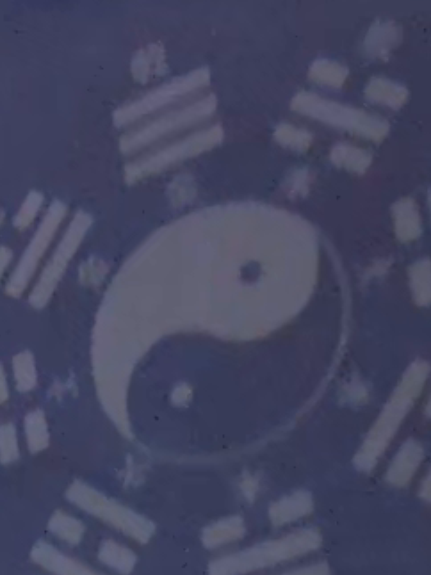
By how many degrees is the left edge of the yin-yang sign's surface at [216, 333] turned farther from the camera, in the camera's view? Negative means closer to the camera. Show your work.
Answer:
Normal (right, down, forward): (-0.21, -0.55, -0.81)
Result: 14
